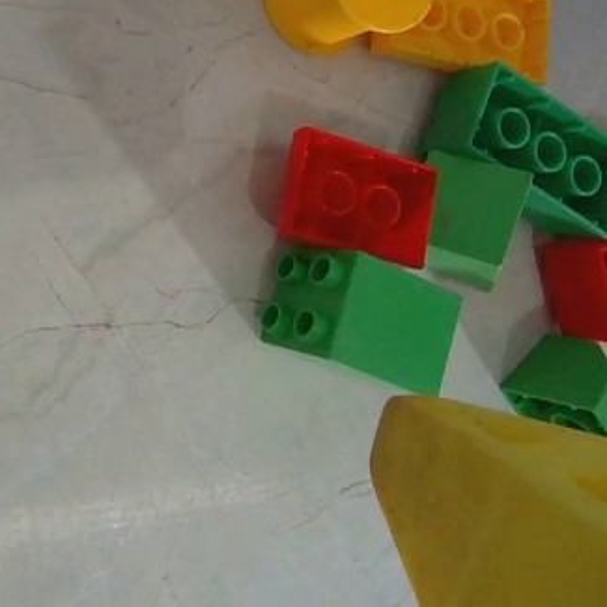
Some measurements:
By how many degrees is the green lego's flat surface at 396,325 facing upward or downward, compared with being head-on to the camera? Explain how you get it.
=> Normal (right, down, forward): x=0.58, y=0.08, z=-0.81
Result: downward by 7°
